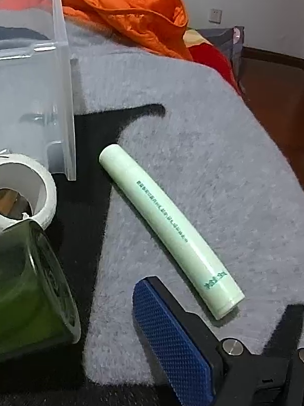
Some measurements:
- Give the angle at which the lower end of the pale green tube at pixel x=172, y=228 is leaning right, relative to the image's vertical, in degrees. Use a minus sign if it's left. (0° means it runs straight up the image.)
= 37
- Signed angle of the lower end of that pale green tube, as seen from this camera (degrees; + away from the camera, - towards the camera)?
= -24
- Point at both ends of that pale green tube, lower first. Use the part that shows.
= x=230, y=312 and x=105, y=148
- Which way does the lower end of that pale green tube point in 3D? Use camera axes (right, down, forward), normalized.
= [0.58, 0.68, -0.46]
